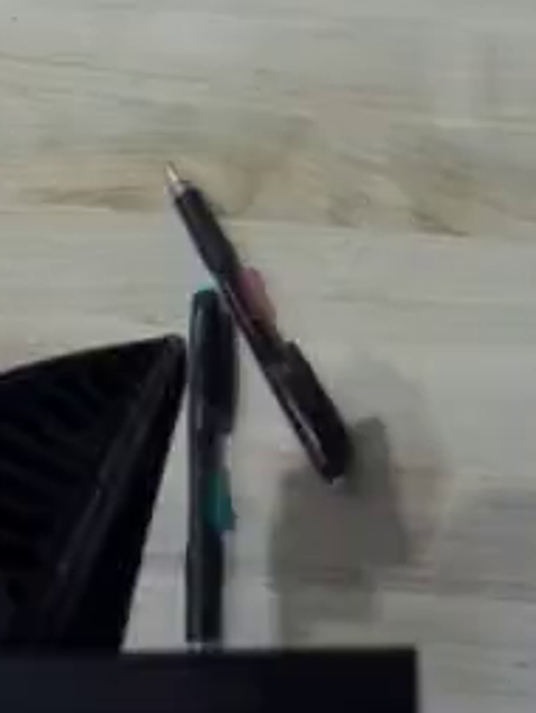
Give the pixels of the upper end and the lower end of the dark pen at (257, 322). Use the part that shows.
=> (166, 168) and (347, 474)
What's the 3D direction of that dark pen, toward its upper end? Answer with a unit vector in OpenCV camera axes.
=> (-0.49, -0.84, 0.24)
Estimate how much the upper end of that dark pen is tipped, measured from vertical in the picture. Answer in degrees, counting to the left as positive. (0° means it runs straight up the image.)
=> 30
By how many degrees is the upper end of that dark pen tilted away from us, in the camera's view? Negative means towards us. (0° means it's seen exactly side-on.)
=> 17
